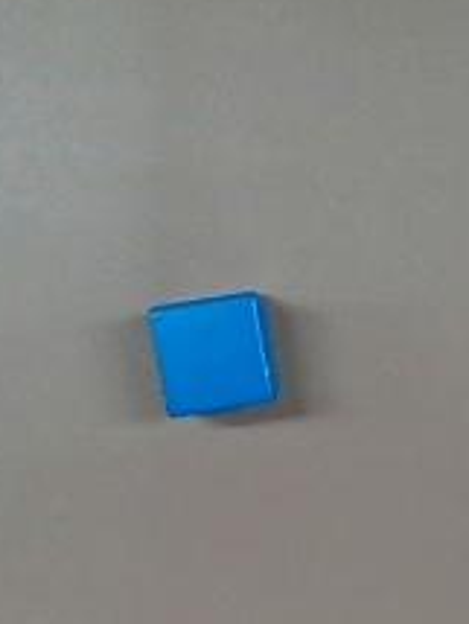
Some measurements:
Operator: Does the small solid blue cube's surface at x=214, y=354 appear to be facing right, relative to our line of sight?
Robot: No.
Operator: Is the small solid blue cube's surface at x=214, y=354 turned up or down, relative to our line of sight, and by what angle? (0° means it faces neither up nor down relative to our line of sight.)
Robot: 0°.
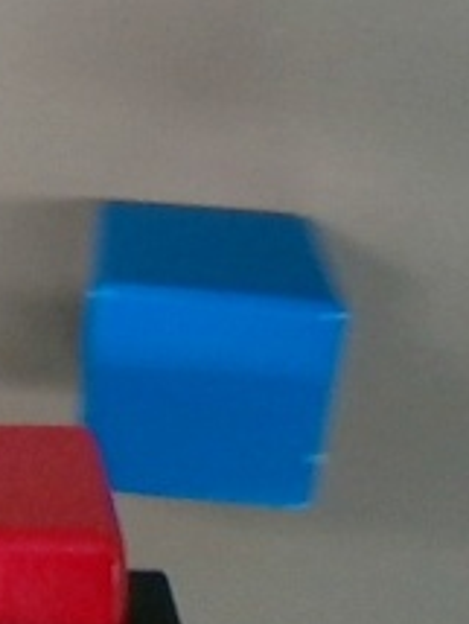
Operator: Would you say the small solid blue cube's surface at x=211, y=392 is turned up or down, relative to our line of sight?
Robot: Down.
